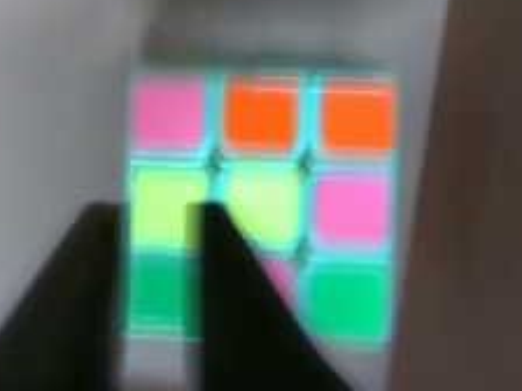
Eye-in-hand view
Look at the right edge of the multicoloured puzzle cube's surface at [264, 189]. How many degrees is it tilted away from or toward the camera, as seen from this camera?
away by 8 degrees
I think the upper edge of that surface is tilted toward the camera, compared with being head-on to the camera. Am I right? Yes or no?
yes
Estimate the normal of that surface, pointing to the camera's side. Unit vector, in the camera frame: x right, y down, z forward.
x=0.12, y=0.30, z=-0.95
